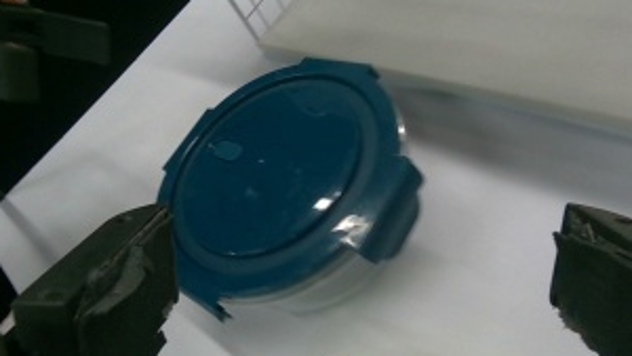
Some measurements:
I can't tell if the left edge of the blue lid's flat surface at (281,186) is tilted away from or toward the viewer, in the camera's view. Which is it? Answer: away from the viewer
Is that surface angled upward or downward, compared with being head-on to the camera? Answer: upward
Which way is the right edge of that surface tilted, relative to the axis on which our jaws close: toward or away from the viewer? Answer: toward the viewer
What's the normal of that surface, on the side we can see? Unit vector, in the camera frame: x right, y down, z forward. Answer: x=-0.42, y=-0.53, z=-0.73
